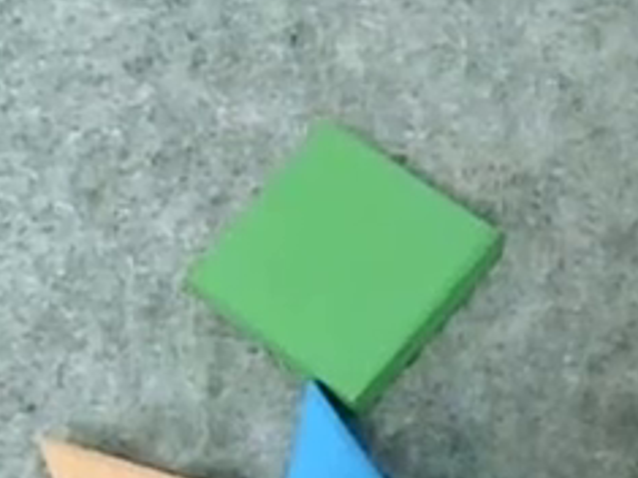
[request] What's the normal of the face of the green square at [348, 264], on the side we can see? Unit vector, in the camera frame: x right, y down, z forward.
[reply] x=-0.20, y=-0.41, z=-0.89
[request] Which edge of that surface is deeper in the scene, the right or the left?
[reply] left
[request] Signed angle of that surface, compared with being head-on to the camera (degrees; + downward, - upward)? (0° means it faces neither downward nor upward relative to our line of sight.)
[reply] -23
